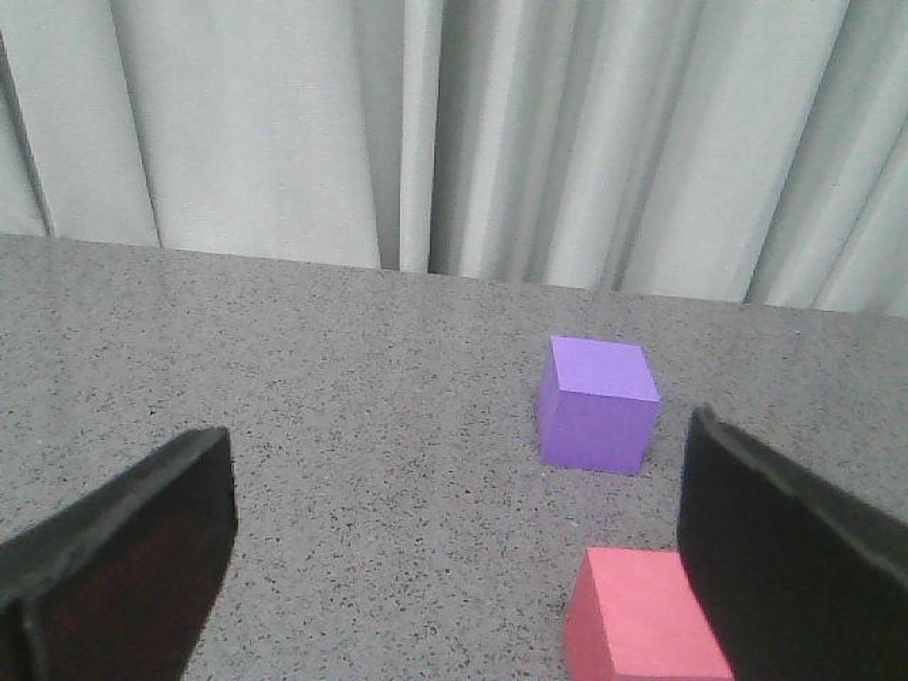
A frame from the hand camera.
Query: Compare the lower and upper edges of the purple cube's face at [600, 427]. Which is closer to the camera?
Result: Upper
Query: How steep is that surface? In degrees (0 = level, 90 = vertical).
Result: 90°
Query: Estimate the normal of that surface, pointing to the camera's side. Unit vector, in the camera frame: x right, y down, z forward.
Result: (-0.07, 0.54, -0.84)
